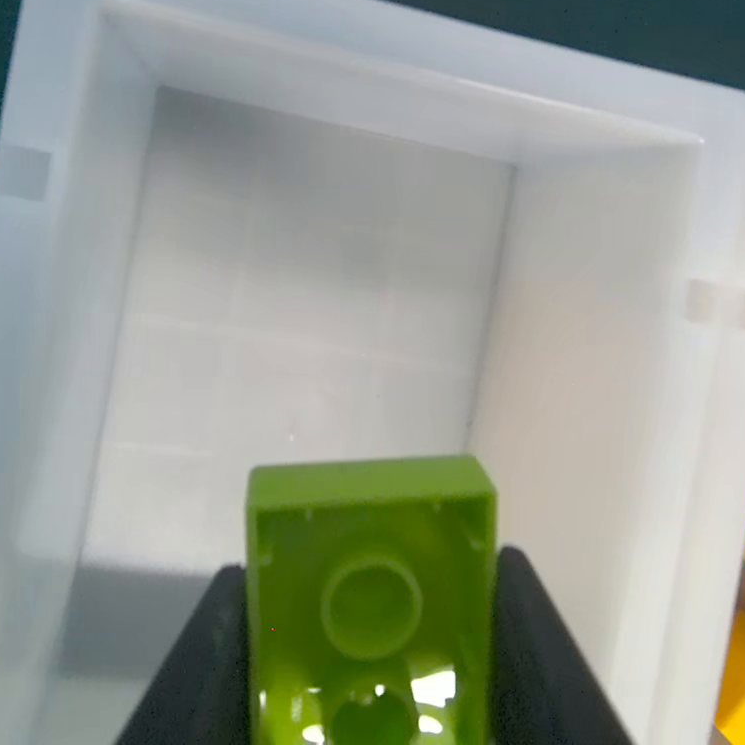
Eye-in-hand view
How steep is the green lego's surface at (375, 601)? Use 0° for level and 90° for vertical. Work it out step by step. Normal (right, down, forward): (0.12, 0.25, -0.96)
Up: (0.20, 0.26, -0.95)
Result: 4 deg
